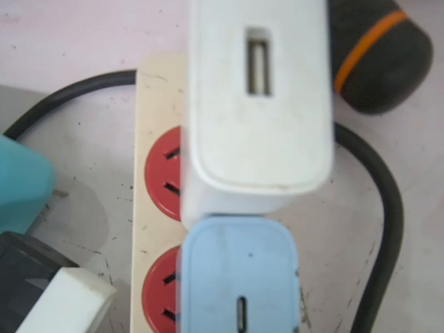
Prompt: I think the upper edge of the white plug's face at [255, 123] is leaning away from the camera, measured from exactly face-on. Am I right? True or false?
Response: true

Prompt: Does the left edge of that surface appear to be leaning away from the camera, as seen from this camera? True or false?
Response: false

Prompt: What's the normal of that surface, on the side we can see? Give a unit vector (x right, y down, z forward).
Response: [0.11, -0.36, -0.93]

